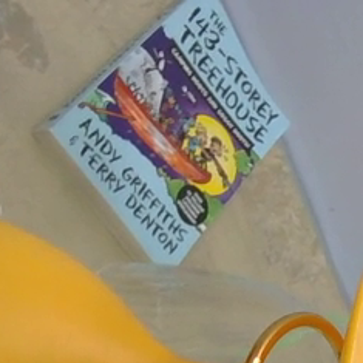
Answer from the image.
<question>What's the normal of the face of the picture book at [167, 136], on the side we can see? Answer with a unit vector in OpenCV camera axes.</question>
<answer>(0.66, -0.10, -0.75)</answer>
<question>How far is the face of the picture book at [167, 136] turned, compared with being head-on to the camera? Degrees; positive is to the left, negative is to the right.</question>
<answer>-41</answer>
